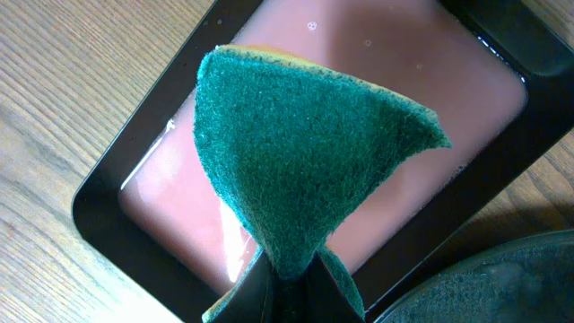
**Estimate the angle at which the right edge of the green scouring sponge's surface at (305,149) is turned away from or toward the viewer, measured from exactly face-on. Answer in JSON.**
{"direction": "toward", "degrees": 1}

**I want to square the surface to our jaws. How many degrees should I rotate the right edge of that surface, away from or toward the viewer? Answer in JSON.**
{"turn": "away", "degrees": 4}

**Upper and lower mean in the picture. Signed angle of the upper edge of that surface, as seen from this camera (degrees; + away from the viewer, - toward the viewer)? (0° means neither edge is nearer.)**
-2

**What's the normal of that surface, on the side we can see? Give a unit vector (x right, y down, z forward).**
[-0.08, 0.08, -0.99]

